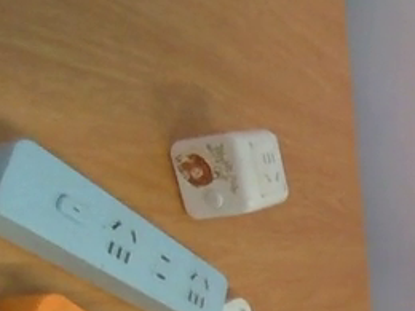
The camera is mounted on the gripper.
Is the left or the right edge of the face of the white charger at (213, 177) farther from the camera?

Left

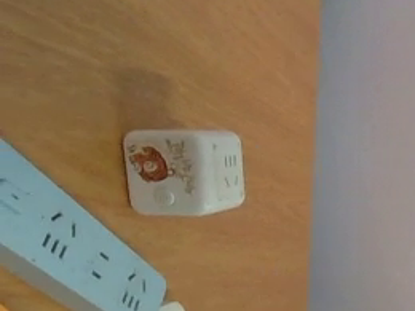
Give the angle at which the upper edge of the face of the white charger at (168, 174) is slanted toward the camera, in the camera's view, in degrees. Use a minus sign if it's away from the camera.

5

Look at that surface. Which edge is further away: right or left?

Left

